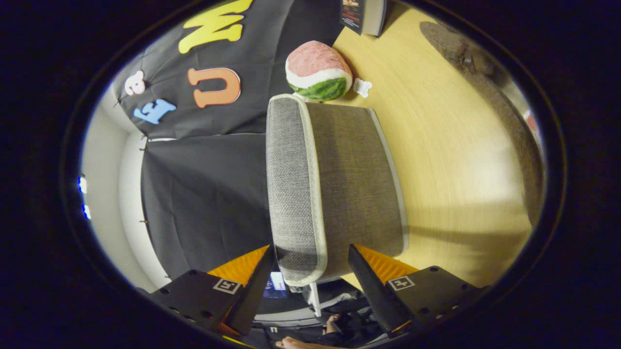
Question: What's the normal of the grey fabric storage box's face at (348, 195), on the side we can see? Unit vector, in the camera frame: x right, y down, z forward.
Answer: [0.33, -0.30, -0.90]

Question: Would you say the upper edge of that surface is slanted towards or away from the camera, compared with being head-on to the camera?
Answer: Away

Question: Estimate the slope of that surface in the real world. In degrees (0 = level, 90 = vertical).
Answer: 86 degrees

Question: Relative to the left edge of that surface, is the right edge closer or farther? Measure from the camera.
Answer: Farther

